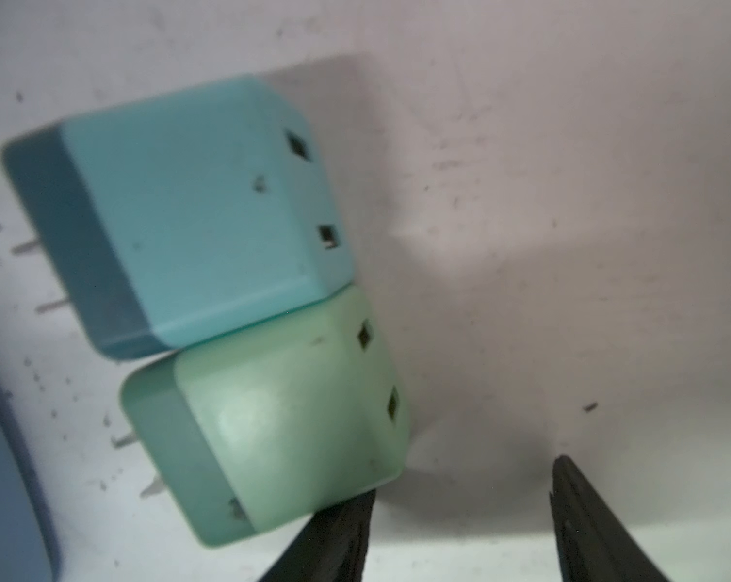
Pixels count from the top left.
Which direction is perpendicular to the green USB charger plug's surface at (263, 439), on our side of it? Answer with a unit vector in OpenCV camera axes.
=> (-0.18, 0.18, -0.97)
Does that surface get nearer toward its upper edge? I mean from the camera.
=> Yes.
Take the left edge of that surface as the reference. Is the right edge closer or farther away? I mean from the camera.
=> Closer.
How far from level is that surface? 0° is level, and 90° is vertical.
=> 3°.
